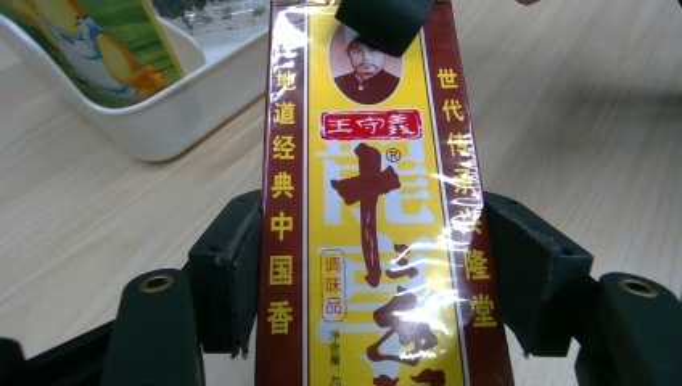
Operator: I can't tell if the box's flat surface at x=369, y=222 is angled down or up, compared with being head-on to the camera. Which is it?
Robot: up
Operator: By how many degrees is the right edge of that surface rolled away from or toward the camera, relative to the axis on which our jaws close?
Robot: away by 1 deg
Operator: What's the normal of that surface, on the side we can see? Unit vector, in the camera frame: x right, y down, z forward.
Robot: (0.01, -0.33, -0.95)
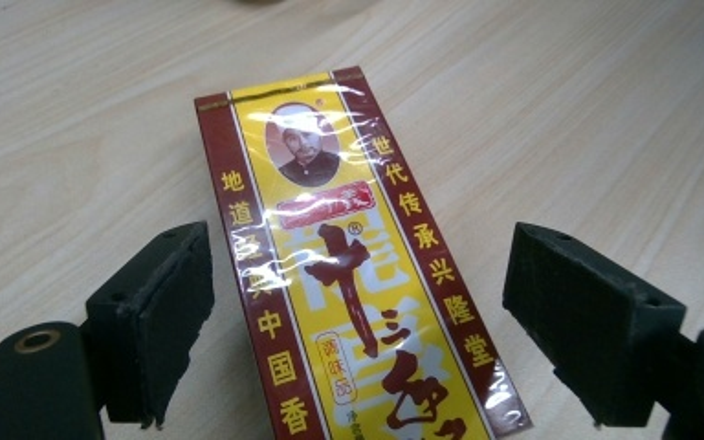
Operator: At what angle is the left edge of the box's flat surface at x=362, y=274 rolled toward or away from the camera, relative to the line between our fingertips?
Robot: toward by 3 deg
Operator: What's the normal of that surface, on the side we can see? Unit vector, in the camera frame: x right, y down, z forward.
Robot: (0.11, -0.44, -0.89)
